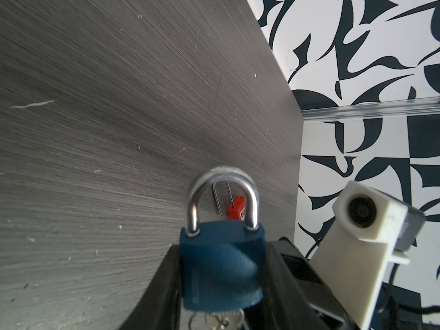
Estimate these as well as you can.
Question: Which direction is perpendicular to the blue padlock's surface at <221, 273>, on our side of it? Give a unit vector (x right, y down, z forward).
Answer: (0.08, 0.26, -0.96)

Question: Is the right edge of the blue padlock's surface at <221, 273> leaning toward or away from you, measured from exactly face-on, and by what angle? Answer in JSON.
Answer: {"direction": "away", "degrees": 7}

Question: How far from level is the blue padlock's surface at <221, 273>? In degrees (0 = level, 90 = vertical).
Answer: 50°.

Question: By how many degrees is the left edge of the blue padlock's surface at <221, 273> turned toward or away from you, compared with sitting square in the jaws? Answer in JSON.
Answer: {"direction": "toward", "degrees": 4}

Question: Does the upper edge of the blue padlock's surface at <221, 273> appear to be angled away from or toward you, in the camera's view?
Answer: Toward.

